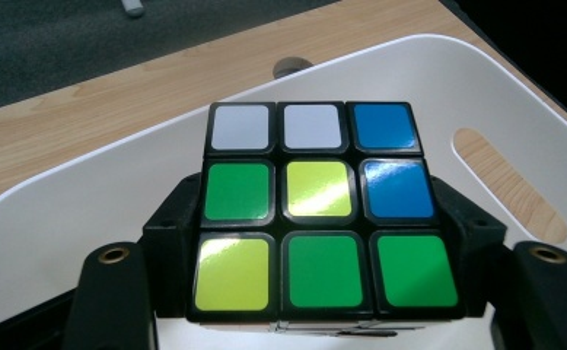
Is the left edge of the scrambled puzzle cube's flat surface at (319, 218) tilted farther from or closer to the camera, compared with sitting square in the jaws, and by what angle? 0°
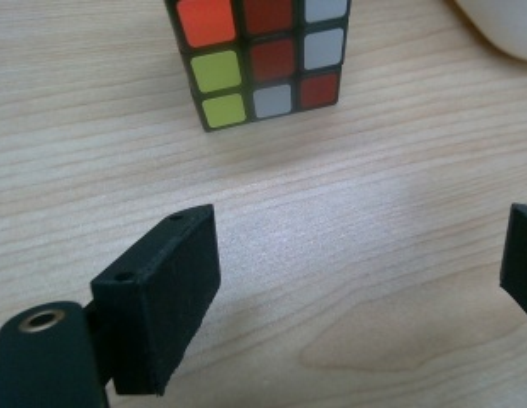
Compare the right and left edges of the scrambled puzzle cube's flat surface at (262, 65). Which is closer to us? left
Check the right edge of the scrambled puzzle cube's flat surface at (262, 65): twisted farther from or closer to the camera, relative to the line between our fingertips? farther
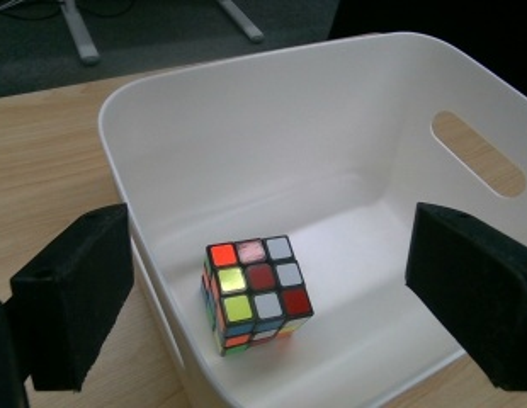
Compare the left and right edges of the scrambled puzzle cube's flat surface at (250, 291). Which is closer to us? left
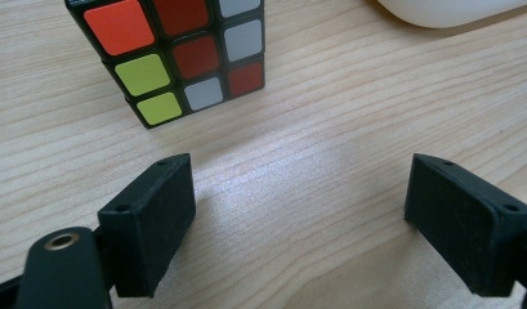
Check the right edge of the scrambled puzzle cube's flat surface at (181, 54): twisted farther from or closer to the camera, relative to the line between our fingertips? farther
